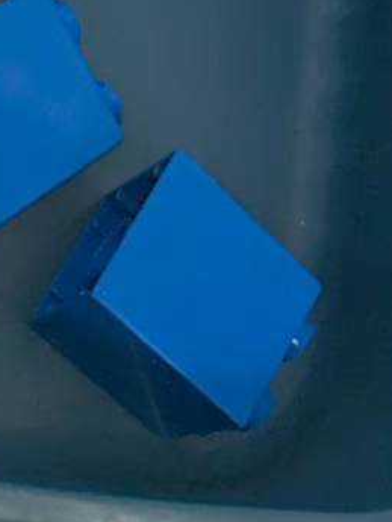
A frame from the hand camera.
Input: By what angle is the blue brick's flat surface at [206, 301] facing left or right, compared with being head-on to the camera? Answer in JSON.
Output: {"direction": "right", "degrees": 30}
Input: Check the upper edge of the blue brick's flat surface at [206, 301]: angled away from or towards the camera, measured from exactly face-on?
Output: Away.
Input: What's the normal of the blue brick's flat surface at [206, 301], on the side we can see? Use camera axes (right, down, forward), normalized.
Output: (0.48, -0.20, -0.85)
